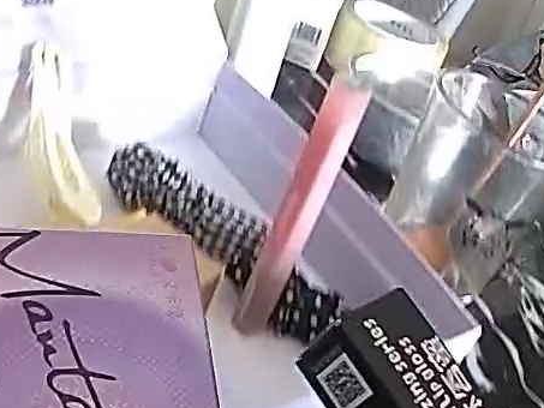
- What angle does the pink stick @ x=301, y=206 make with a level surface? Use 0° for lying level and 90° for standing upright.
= 90 degrees
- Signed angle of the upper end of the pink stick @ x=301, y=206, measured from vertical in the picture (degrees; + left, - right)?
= -24
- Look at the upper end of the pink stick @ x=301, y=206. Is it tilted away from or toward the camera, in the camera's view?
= Toward the camera
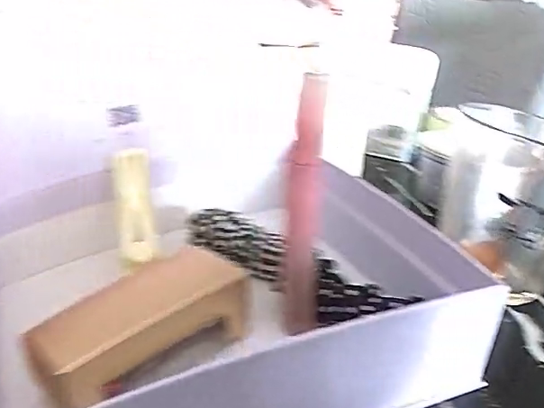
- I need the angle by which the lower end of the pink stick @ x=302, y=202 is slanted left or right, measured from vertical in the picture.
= Left by 4 degrees
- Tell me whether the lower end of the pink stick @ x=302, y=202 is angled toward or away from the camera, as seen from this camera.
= Away from the camera
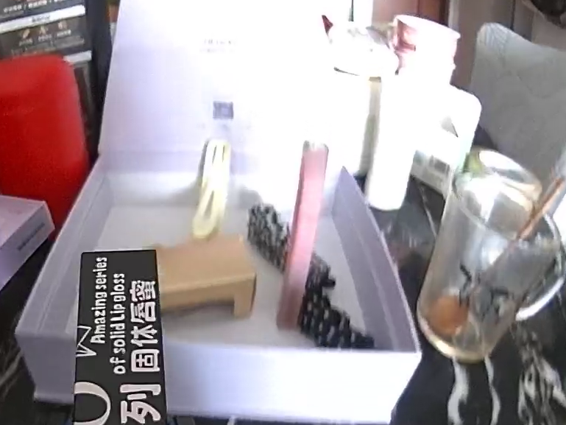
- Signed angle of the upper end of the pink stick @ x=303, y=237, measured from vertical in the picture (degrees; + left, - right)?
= -10
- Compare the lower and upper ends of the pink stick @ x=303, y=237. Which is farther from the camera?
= The lower end
